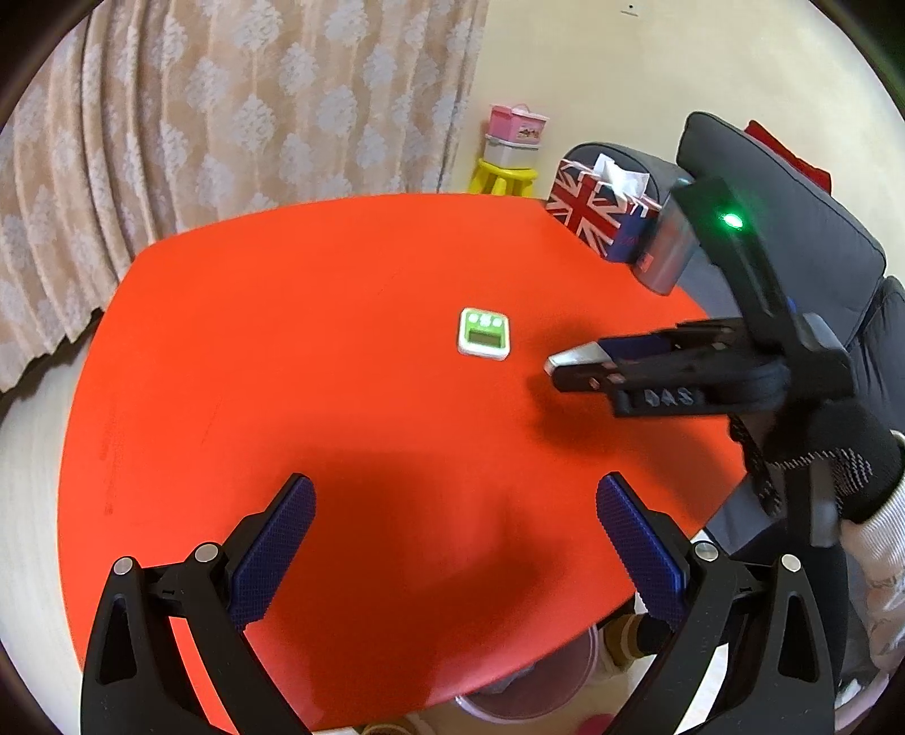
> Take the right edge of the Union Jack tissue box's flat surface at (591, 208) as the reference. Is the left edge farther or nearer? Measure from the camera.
Farther.
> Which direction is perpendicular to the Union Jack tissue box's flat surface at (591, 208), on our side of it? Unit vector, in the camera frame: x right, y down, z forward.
[-0.92, 0.18, -0.34]
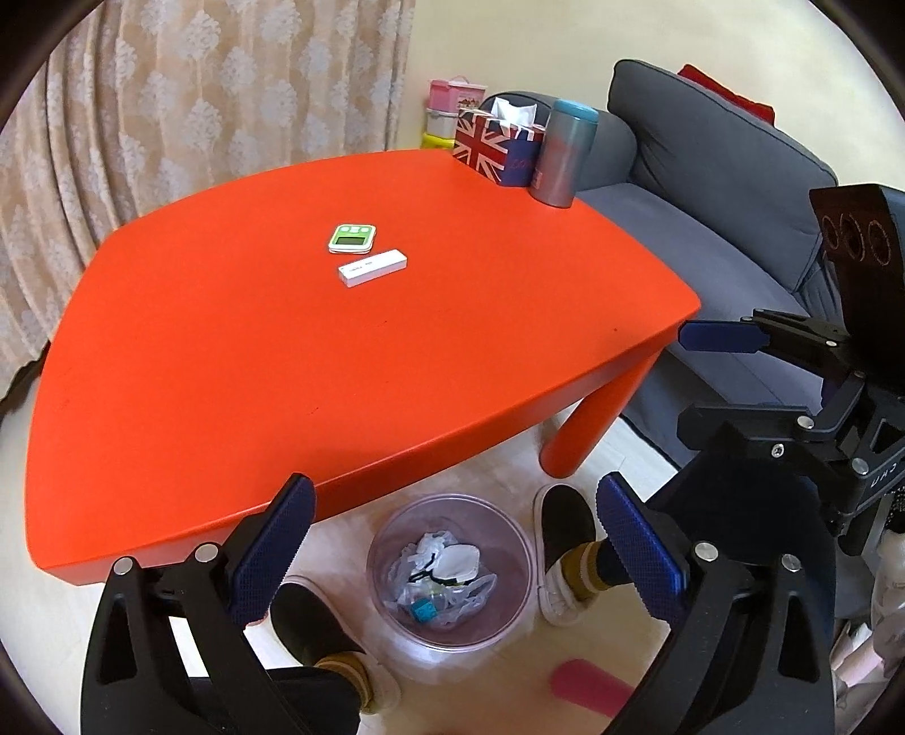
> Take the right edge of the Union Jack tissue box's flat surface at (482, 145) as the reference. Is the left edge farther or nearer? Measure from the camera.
Farther.
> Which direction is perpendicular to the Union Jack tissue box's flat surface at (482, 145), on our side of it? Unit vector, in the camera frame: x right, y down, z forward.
[-0.88, 0.28, -0.37]
